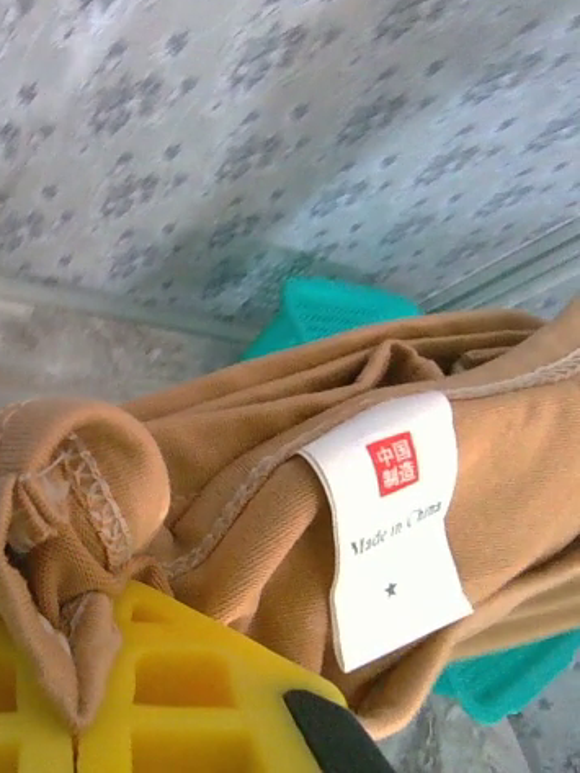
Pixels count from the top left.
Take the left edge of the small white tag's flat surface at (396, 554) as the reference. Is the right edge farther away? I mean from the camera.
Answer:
Yes.
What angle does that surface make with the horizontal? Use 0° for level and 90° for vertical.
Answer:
35°.
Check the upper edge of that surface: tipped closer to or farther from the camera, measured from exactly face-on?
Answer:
Closer.
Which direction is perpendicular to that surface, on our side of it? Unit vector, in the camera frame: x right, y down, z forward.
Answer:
[0.63, 0.10, -0.77]
